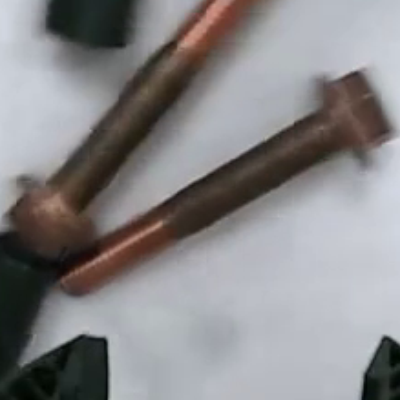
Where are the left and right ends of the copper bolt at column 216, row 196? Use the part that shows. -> column 60, row 286 and column 380, row 101
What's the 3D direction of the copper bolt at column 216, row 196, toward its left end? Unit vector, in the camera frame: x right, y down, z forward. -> (-0.85, 0.49, 0.19)
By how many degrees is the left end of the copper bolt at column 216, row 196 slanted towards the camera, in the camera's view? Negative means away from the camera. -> -10
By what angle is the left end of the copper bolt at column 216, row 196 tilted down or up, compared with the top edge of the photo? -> 30° down
